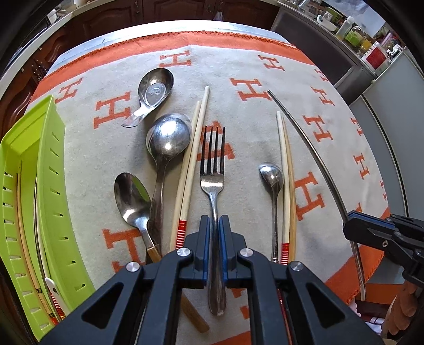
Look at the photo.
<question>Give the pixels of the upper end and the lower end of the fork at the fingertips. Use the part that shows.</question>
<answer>(214,126) and (214,315)</answer>
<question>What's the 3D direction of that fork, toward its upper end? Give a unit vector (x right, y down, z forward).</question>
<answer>[0.00, -0.92, 0.39]</answer>
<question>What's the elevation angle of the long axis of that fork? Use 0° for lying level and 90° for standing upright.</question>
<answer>3 degrees.</answer>
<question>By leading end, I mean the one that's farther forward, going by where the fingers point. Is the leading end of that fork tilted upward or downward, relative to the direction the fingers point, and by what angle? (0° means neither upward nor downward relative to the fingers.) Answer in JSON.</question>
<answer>{"direction": "up", "degrees": 55}</answer>
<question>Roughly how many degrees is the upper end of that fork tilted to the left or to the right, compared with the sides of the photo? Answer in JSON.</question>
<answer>{"direction": "none", "degrees": 0}</answer>
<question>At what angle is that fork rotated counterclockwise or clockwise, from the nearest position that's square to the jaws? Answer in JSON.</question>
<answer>{"direction": "none", "degrees": 0}</answer>
